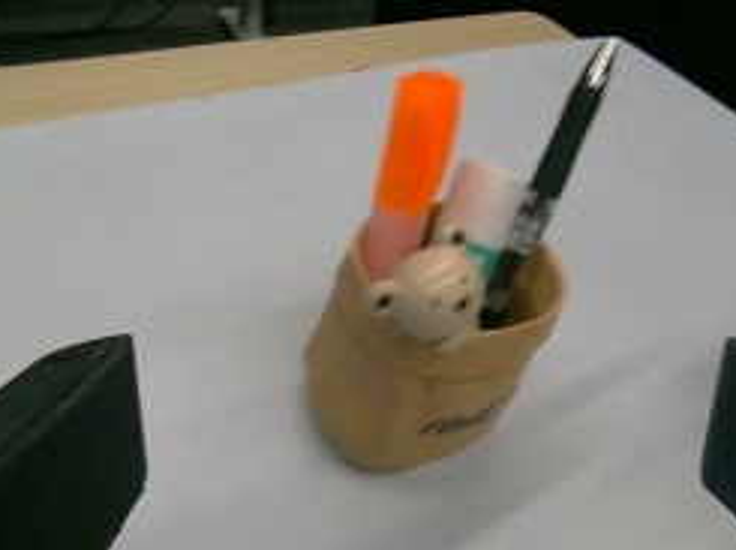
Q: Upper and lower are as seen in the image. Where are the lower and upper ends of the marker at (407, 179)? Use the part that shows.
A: (378, 279) and (440, 71)
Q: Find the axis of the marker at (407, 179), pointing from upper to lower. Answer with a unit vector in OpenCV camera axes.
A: (-0.24, 0.85, 0.47)
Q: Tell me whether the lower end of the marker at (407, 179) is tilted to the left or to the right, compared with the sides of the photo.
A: Left
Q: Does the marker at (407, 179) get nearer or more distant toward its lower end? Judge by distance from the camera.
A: More distant
